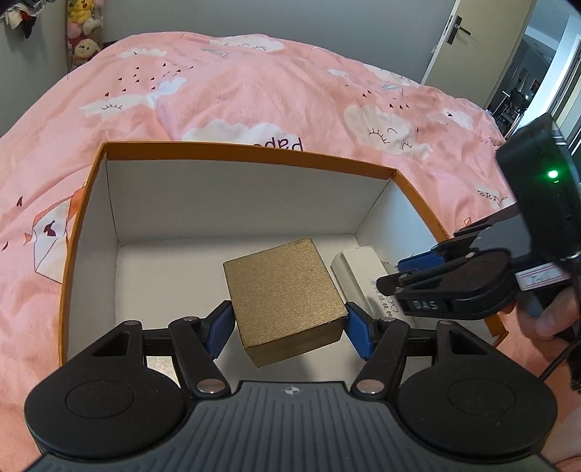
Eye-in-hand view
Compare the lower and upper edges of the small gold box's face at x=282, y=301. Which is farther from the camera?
Upper
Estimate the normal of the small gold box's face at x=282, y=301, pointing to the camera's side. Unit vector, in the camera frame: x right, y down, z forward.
[-0.06, -0.64, -0.77]
